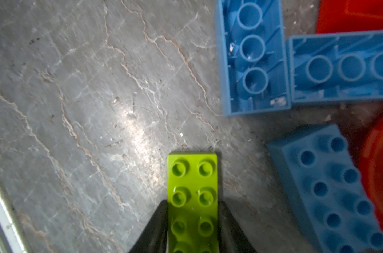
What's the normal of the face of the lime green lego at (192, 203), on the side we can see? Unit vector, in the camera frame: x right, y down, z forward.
x=-0.03, y=-0.09, z=-1.00
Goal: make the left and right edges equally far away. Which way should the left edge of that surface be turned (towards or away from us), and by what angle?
turn it towards us by 2 deg
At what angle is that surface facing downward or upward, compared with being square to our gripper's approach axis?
upward by 32 deg
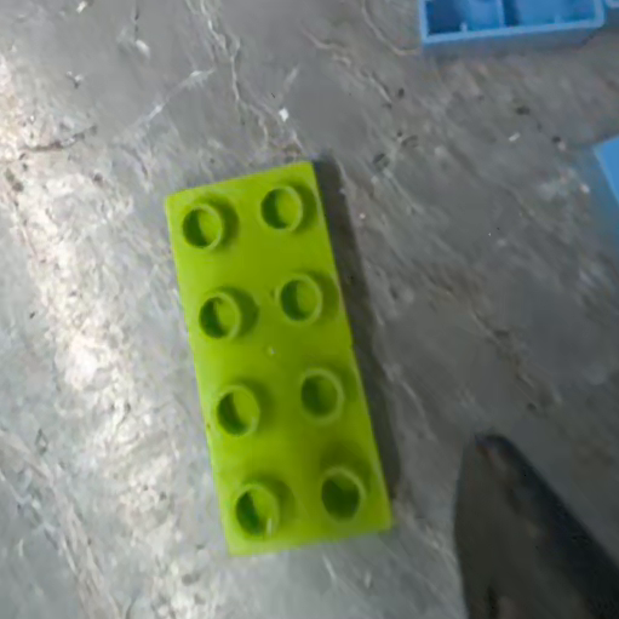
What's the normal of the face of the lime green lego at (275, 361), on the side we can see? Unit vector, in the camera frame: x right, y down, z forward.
x=-0.05, y=0.12, z=-0.99
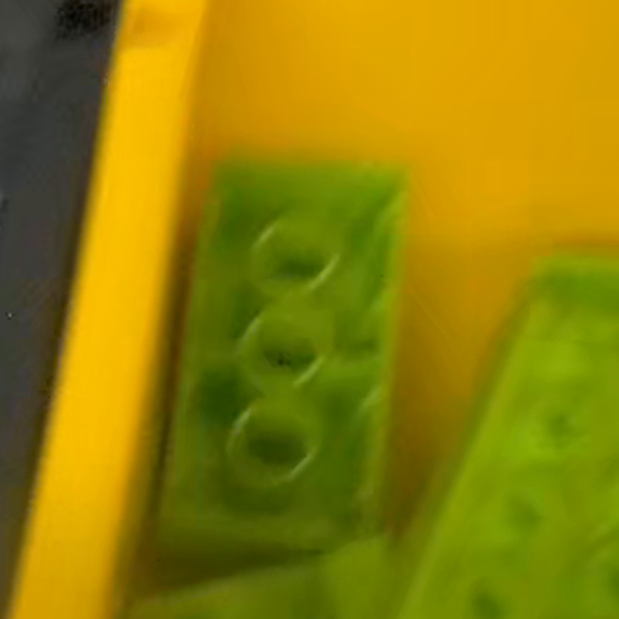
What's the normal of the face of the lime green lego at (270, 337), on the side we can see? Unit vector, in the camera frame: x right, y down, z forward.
x=0.13, y=-0.48, z=-0.87
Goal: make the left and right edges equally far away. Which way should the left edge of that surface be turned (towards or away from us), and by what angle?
turn it away from us by 7 deg
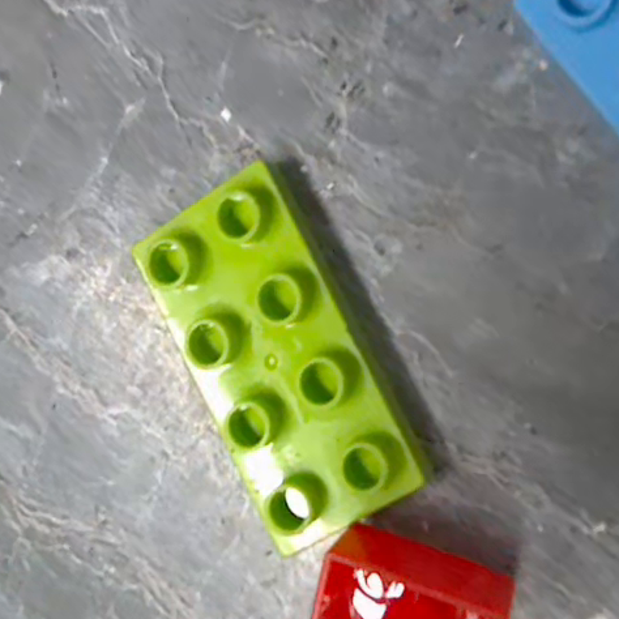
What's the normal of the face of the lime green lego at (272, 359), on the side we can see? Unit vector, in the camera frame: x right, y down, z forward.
x=-0.27, y=0.03, z=-0.96
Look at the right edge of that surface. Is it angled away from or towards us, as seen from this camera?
towards us
